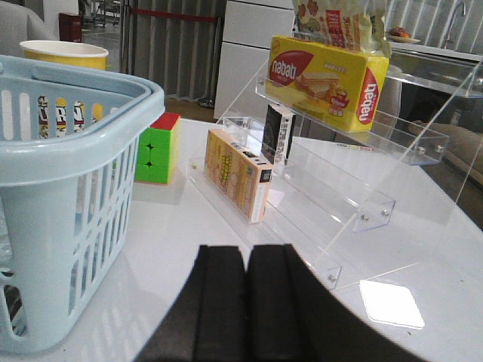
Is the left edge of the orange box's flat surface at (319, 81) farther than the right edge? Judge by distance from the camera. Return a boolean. True
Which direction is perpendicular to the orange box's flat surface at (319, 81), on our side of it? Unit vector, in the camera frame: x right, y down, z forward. (-0.86, 0.13, -0.50)
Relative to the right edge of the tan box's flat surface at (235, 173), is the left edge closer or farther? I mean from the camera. Farther
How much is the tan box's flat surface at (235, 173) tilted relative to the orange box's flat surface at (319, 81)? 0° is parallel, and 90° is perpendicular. 3 degrees
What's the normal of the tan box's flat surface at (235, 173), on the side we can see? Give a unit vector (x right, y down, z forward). (-0.86, 0.08, -0.51)
